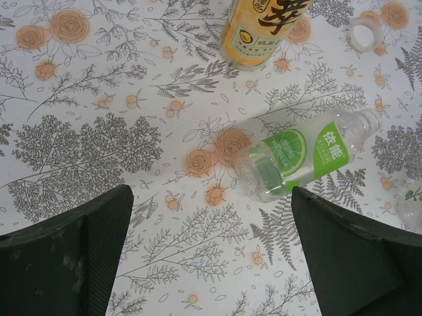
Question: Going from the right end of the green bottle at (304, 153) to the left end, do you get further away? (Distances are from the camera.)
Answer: Nope

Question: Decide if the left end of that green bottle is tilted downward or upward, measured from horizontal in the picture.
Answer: Down

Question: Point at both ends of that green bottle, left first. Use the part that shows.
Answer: (241, 184) and (379, 116)

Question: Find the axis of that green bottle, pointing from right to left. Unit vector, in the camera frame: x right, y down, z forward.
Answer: (-0.89, 0.41, -0.21)

